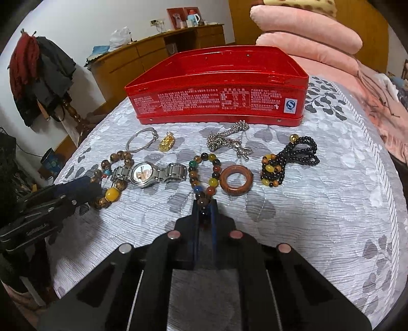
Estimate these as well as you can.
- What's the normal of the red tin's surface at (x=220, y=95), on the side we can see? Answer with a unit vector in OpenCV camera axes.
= x=-0.23, y=0.77, z=-0.60
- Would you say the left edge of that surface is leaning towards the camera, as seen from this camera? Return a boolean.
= false
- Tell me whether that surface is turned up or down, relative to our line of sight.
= down
